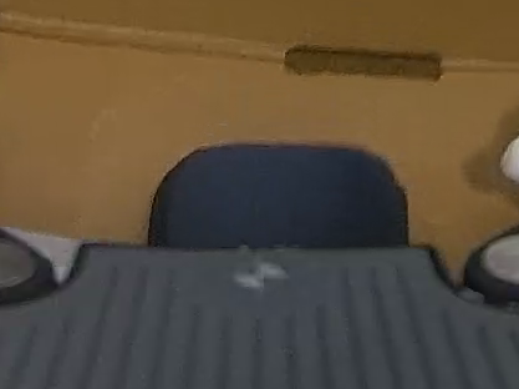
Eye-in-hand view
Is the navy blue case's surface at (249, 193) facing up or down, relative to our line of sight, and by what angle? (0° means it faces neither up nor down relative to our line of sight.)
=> 46° up
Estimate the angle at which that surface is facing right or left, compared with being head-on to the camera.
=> 9° left
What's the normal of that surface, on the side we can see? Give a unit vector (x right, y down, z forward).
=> x=-0.11, y=-0.72, z=-0.69
